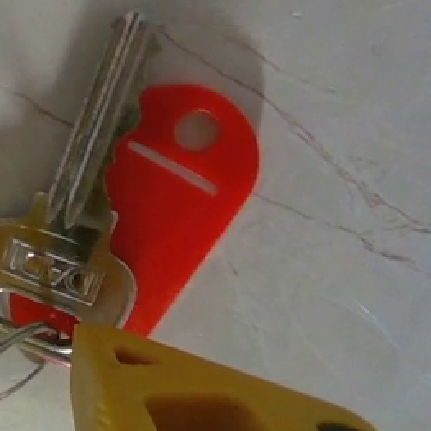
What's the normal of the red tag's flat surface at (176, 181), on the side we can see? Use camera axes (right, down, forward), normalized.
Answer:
x=0.20, y=0.36, z=-0.91
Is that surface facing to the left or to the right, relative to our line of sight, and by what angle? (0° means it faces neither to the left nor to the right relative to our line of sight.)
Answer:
right by 9°
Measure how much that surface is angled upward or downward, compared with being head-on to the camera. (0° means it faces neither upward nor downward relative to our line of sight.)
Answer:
down by 18°
